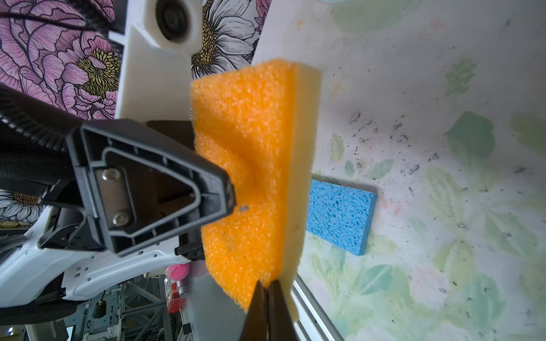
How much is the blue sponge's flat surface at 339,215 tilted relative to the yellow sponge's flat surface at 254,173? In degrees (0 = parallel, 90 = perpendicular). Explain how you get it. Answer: Normal (right, down, forward): [-0.76, -0.14, -0.63]
Other normal: [-0.61, 0.11, -0.79]
Result: 19°
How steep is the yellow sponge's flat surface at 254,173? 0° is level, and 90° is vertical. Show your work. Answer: Normal (right, down, forward): [-0.61, 0.11, -0.79]
Up: [-0.76, -0.13, -0.64]
Result: 19°
